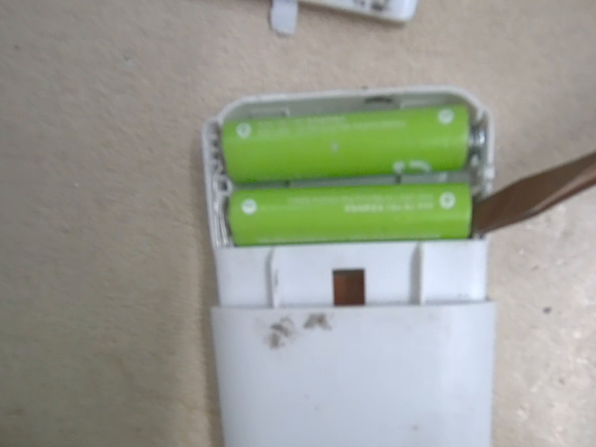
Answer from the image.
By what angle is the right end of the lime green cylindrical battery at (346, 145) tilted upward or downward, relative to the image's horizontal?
Upward by 4°.
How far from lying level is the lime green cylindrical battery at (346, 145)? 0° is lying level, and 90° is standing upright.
1°.
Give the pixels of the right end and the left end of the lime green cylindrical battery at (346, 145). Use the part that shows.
(470, 135) and (223, 155)
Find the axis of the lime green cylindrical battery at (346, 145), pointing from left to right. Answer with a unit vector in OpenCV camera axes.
x=0.98, y=-0.08, z=-0.18
